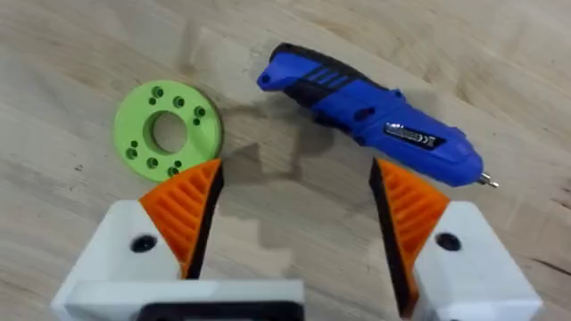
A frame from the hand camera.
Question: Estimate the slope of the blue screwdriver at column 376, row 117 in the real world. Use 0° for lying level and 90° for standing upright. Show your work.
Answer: Ends: right column 497, row 187; left column 270, row 55
Axis, left to right (right, down, forward): x=0.87, y=0.50, z=0.02
Up: x=0.01, y=0.12, z=-0.99
Result: 3°

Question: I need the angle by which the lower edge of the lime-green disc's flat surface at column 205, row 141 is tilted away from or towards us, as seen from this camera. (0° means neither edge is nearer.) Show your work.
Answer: Normal (right, down, forward): x=-0.01, y=0.12, z=-0.99
Result: away by 4°

